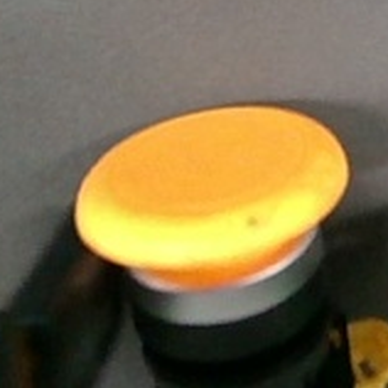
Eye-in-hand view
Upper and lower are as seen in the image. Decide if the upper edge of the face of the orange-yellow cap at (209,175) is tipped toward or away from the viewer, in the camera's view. Away.
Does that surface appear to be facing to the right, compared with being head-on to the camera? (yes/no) No.
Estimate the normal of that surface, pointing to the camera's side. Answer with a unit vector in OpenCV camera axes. x=-0.18, y=-0.78, z=-0.60
